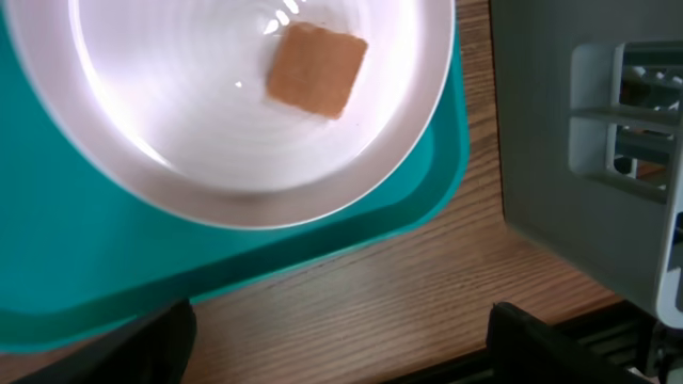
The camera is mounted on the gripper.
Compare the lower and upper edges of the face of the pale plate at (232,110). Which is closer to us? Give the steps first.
Normal (right, down, forward): x=0.18, y=0.36, z=-0.92
Result: Upper

